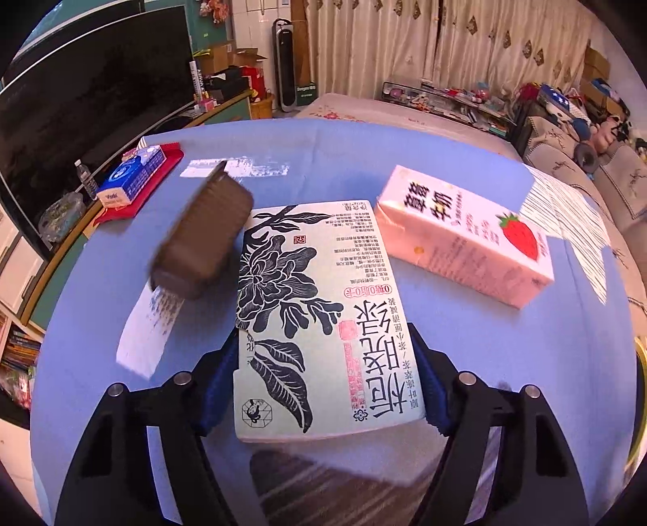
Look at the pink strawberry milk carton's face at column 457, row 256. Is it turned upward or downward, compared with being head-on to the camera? Downward.
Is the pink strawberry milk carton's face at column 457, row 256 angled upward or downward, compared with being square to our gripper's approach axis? Downward.
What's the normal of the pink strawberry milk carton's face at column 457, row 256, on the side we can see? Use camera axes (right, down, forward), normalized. [-0.43, 0.70, -0.57]
